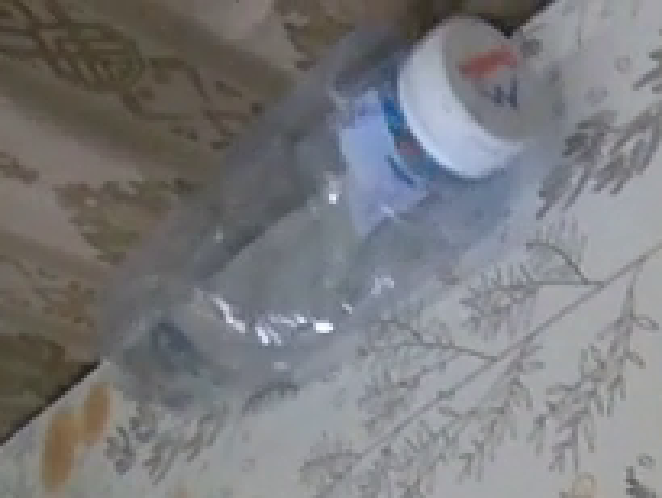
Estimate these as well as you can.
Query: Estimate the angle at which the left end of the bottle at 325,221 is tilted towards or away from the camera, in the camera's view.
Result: away by 51 degrees
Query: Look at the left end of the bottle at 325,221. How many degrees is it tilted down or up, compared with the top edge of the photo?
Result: down by 39 degrees
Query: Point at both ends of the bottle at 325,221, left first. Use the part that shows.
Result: 123,385 and 530,57
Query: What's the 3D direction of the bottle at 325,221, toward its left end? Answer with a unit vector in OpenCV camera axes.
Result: (-0.52, 0.40, 0.76)
